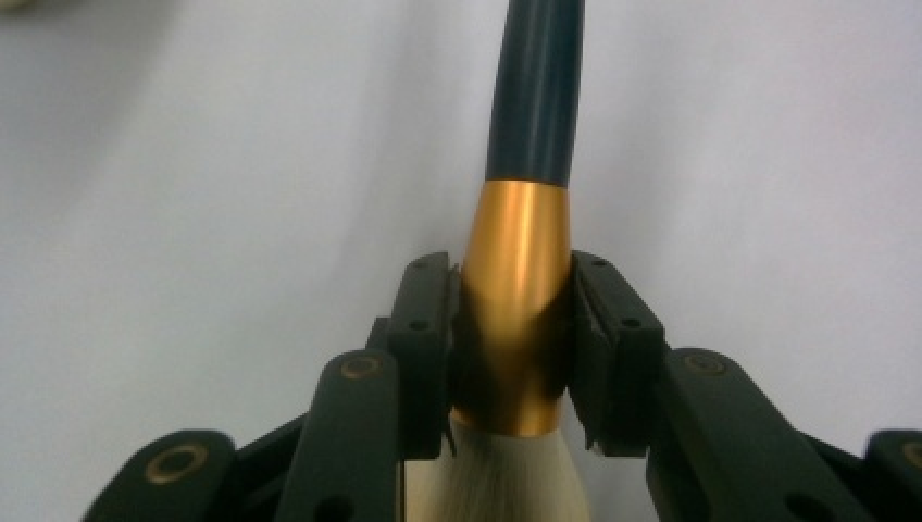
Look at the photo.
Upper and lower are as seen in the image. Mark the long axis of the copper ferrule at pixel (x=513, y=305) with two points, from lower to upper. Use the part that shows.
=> (x=508, y=435) and (x=517, y=181)
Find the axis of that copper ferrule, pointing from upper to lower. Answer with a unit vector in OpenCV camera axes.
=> [-0.02, 1.00, 0.08]
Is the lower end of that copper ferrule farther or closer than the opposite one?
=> Farther
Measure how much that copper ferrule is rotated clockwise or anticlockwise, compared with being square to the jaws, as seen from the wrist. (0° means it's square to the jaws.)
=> 1° clockwise
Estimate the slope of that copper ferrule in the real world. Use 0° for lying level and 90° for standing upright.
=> 5°
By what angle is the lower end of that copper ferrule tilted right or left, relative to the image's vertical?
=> 2° left
